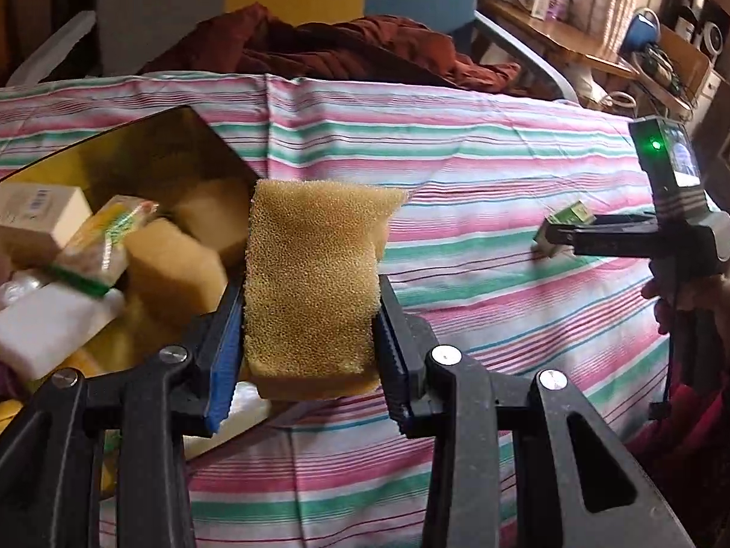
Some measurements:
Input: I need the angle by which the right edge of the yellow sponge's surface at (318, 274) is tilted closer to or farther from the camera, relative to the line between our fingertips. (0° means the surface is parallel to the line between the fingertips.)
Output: 0 degrees
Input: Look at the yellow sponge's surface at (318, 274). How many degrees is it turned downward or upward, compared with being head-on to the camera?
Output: Up by 17 degrees
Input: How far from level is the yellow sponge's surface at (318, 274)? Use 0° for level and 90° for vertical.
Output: 18 degrees
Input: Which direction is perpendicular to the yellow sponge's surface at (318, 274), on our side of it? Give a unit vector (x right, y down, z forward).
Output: x=0.16, y=-0.29, z=-0.94
